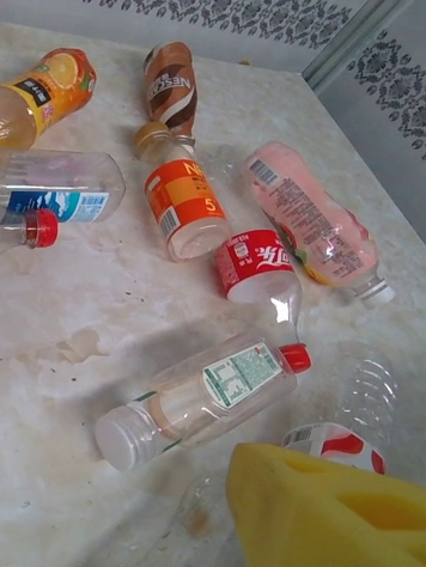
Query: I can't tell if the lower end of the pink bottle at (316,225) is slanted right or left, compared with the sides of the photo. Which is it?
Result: Right
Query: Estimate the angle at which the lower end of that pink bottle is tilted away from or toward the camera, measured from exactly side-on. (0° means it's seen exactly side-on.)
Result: 1° toward
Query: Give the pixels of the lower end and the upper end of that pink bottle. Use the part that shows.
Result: (381,305) and (256,151)
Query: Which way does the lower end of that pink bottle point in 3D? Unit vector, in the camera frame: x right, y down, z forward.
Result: x=0.57, y=0.82, z=-0.04
